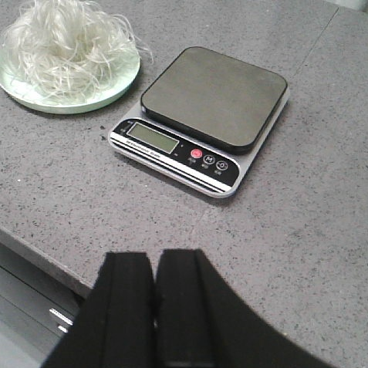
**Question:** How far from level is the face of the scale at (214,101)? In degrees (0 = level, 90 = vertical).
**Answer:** 1°.

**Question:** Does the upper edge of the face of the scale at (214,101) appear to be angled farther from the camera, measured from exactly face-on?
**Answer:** Yes.

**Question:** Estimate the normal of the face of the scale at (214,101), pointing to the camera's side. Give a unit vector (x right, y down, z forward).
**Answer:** [0.12, -0.60, -0.79]

